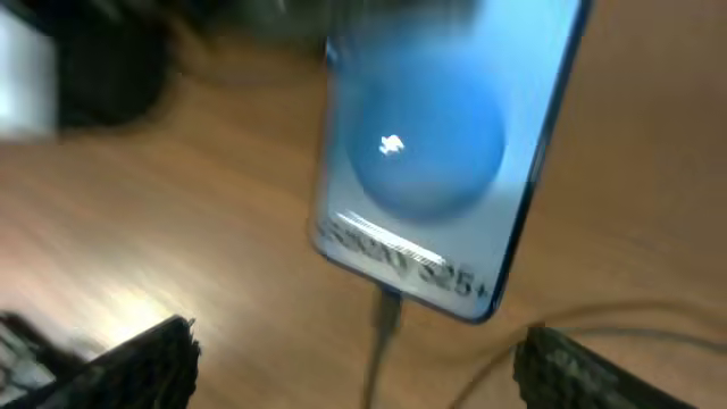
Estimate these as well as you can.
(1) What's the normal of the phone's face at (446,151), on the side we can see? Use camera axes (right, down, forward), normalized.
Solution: (-0.53, 0.15, -0.83)
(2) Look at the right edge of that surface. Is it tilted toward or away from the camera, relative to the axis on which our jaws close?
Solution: Toward the camera.
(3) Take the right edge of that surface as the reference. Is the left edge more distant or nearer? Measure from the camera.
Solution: More distant.
